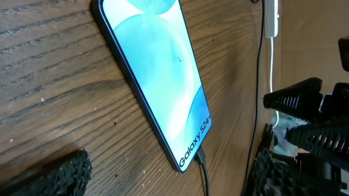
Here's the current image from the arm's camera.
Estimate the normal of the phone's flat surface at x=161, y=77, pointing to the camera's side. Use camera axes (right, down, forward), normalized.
[0.79, 0.09, -0.61]
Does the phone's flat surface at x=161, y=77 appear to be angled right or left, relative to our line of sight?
right
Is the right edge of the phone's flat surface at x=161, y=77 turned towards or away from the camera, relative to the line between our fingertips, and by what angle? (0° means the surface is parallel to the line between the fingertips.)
52 degrees away
